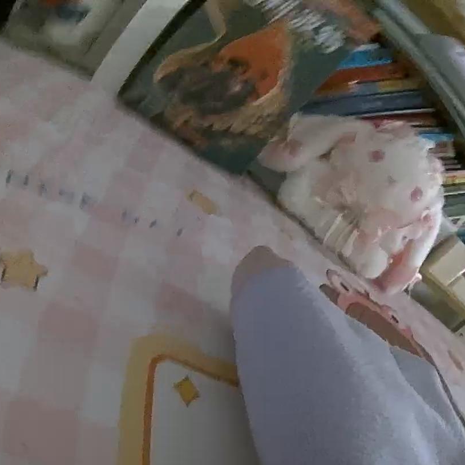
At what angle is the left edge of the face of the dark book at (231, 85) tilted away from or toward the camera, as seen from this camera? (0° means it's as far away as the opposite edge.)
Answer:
3 degrees away from the camera
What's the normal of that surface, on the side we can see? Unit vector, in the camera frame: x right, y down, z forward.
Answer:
(-0.04, 0.11, -0.99)
